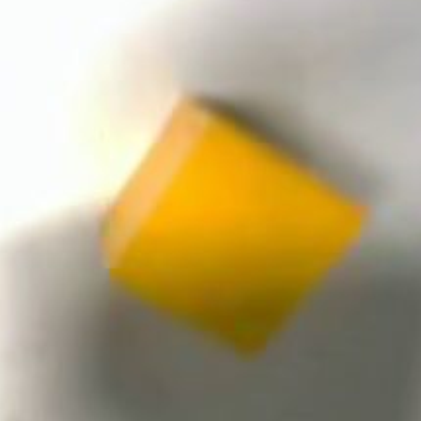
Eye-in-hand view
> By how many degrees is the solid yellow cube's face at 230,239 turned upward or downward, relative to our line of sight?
down by 17°
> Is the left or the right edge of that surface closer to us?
left
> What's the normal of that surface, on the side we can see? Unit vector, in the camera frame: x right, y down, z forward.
[0.18, 0.25, -0.95]
